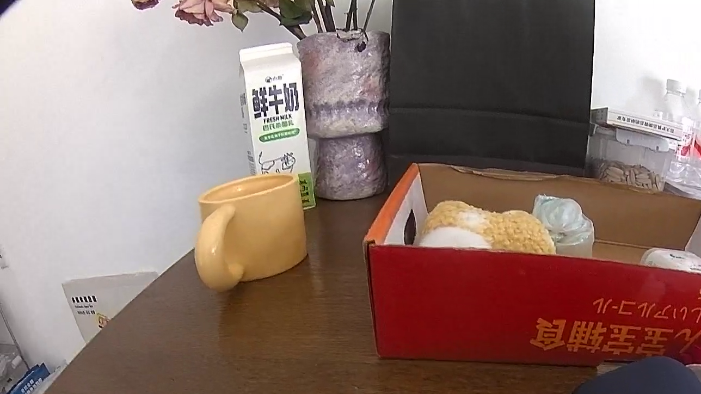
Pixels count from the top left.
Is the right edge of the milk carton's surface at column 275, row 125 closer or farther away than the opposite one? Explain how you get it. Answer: Normal (right, down, forward): [0.37, 0.17, -0.91]
Result: farther away
